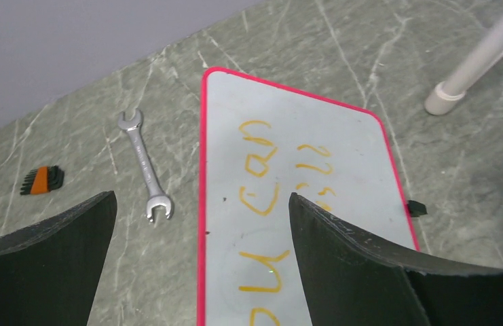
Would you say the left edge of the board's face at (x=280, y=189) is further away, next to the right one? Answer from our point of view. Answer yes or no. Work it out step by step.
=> Normal (right, down, forward): x=0.48, y=-0.40, z=-0.78
Result: no
